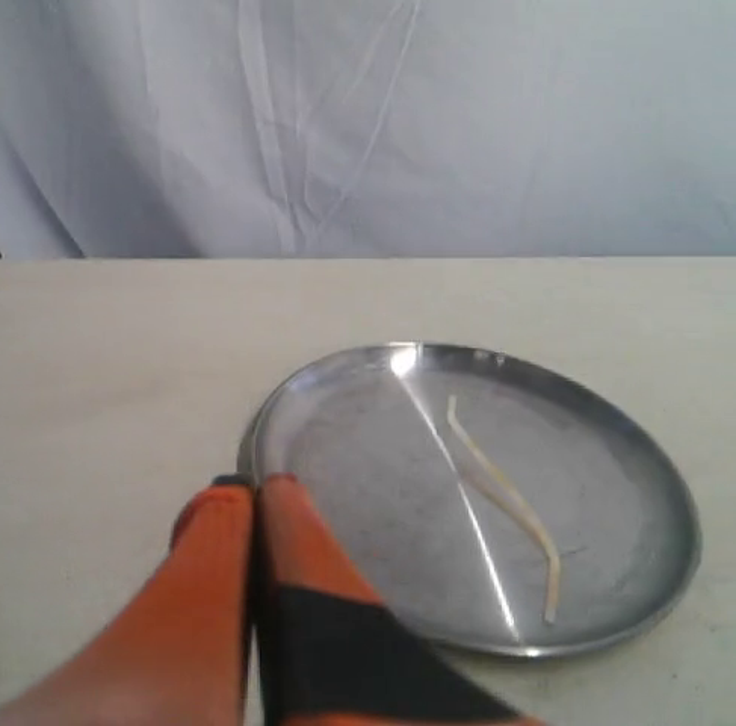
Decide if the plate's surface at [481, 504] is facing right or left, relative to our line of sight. right
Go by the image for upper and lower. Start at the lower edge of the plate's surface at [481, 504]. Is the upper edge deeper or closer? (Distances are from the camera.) deeper
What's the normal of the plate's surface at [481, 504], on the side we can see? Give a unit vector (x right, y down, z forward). (0.09, -0.81, -0.57)
